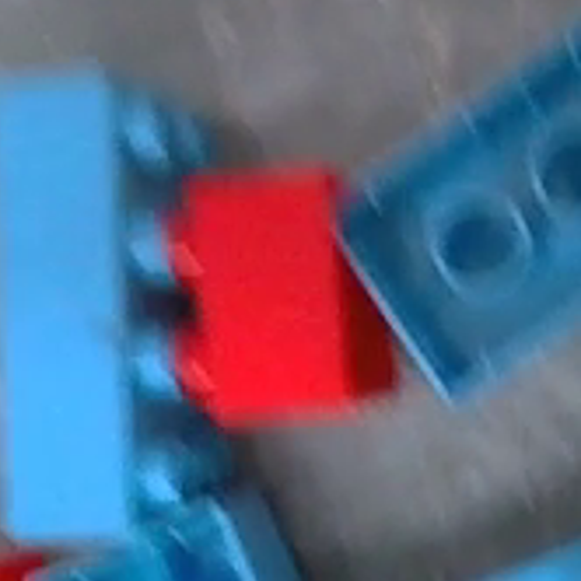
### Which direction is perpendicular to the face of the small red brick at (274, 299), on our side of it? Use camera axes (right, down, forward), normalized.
(-0.26, -0.02, -0.96)

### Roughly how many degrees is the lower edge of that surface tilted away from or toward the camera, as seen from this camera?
Toward by 1°.

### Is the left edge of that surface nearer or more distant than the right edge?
More distant.

